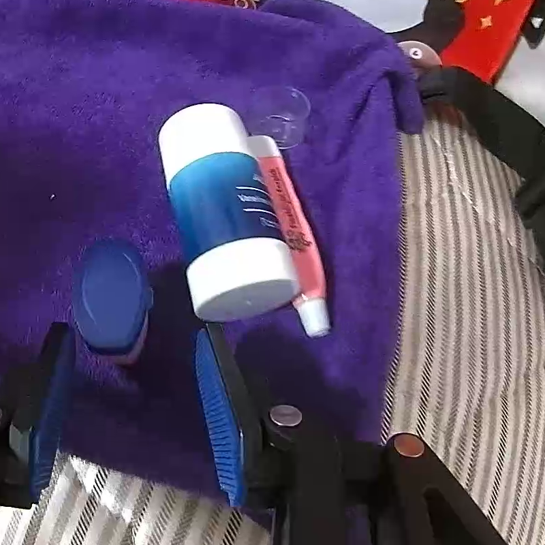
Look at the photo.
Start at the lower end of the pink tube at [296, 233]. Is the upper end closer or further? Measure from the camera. further
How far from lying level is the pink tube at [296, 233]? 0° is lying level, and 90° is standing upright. 1°
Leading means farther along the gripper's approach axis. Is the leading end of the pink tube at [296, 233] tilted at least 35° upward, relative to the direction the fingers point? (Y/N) Y
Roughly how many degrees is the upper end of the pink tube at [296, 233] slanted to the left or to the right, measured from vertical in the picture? left by 17°
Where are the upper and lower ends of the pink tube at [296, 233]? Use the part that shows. [262, 133] and [323, 334]
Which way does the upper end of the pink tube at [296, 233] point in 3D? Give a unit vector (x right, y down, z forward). [-0.23, -0.91, 0.34]
